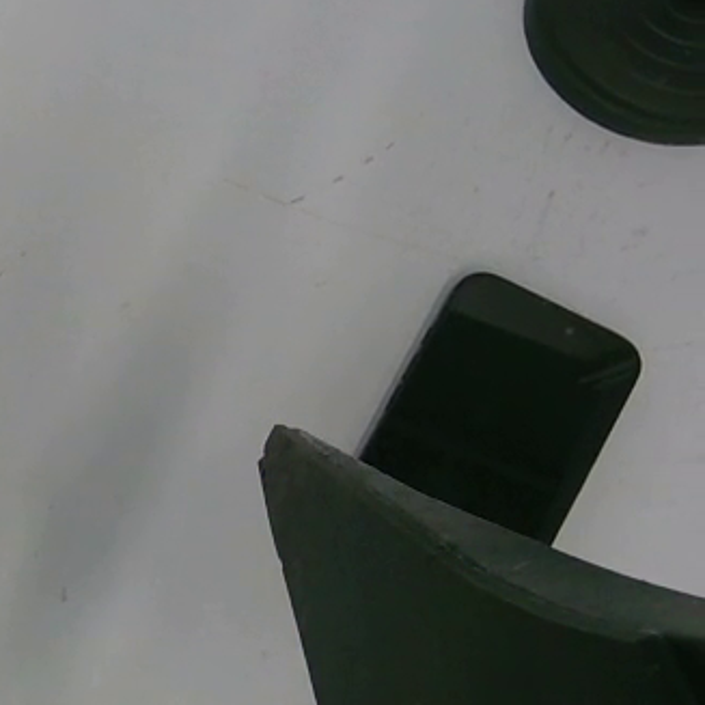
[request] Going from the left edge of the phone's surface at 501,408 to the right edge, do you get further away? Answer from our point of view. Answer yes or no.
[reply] yes
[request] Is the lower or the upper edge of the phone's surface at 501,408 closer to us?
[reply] the lower edge
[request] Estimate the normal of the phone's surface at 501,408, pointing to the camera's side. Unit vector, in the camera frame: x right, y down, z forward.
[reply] (0.21, -0.23, -0.95)
